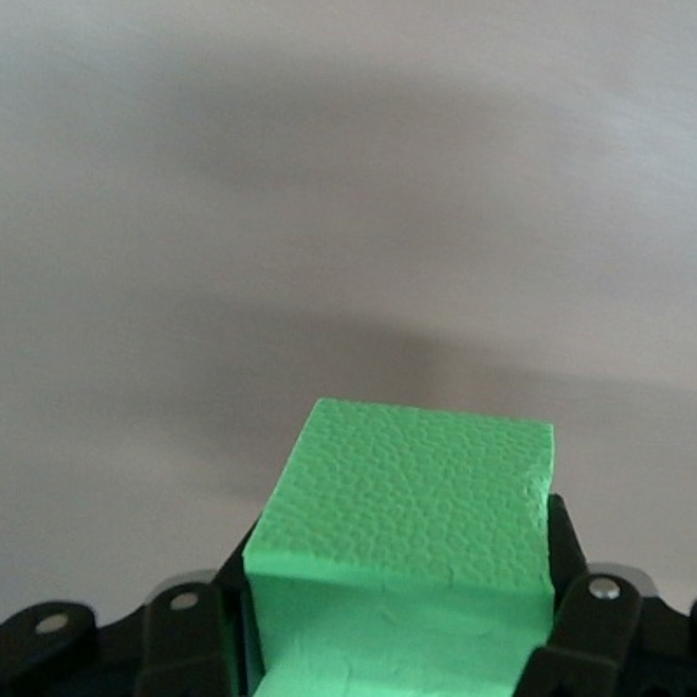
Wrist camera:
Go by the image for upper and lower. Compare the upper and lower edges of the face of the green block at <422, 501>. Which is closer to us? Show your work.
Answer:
Normal (right, down, forward): [0.02, -0.89, -0.46]
Result: The lower edge
